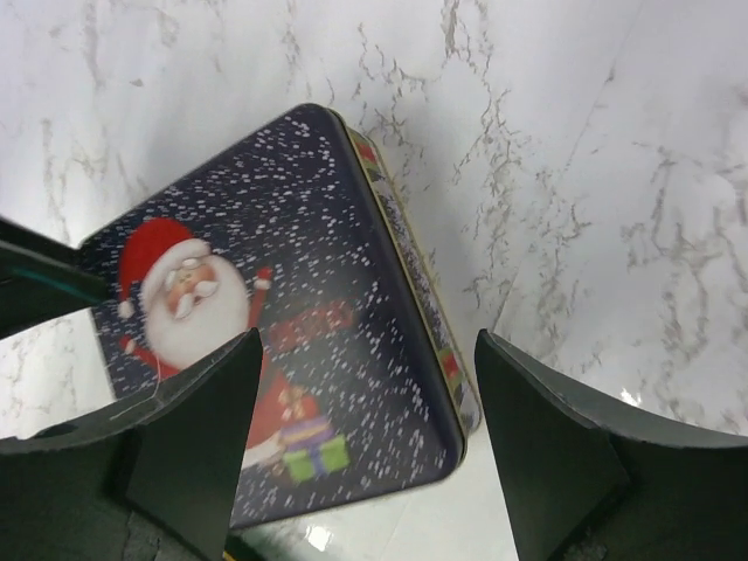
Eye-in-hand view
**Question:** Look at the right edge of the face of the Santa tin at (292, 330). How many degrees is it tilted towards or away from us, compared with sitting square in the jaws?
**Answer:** 20° towards

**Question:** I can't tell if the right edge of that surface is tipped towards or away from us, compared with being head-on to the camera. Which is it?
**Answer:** Towards

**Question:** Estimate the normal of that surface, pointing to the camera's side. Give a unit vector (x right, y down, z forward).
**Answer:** x=-0.34, y=0.00, z=-0.94

